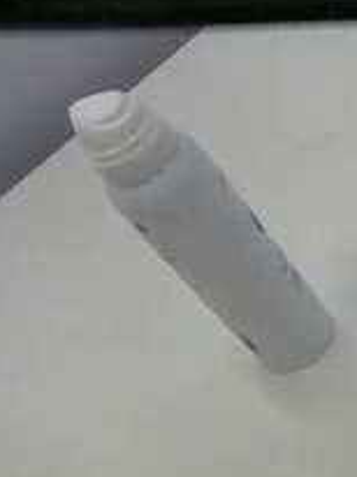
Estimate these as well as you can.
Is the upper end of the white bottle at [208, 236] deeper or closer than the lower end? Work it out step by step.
Ends: upper [89, 93]; lower [314, 362]
Axis, lower to upper (right, down, forward): [-0.54, -0.66, -0.53]
Result: Closer.
